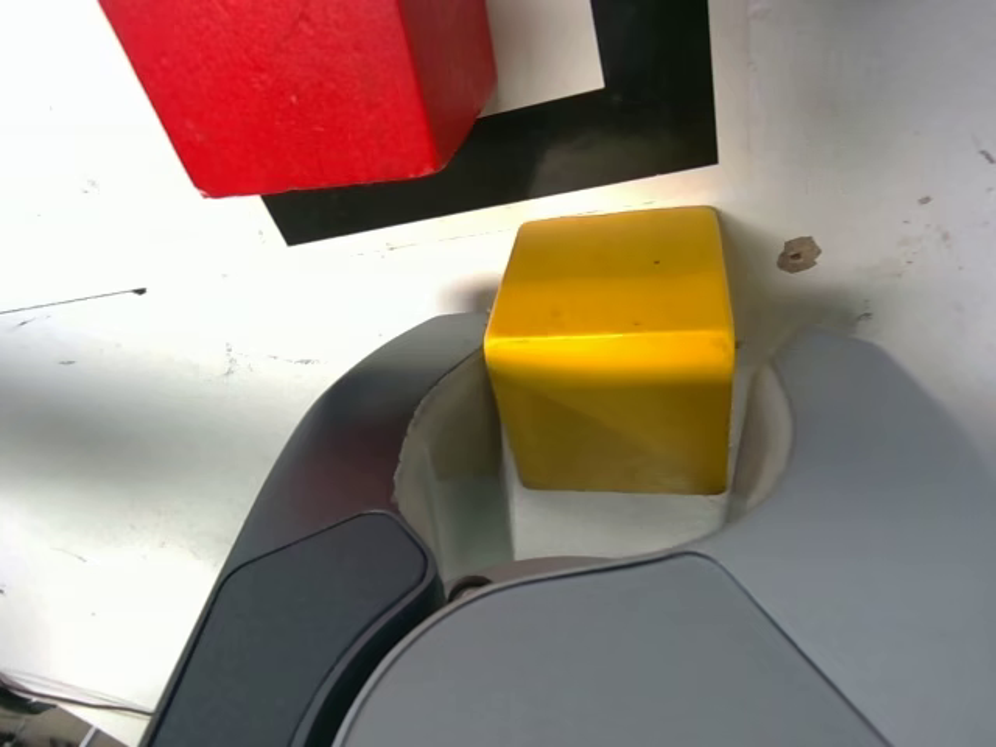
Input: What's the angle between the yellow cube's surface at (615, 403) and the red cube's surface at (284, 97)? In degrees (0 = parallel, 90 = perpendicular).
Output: 3 degrees
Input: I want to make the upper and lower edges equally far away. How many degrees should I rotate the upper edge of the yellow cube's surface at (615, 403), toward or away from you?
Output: turn it 43 degrees away from me
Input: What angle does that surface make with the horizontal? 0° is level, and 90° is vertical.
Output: 2 degrees
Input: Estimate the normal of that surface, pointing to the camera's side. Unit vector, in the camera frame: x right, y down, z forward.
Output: x=-0.21, y=0.64, z=-0.73
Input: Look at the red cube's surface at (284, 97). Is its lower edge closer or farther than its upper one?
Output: farther
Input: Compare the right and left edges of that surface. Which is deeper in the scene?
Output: left
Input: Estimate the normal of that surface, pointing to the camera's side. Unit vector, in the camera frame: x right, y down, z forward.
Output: x=-0.18, y=0.67, z=-0.72
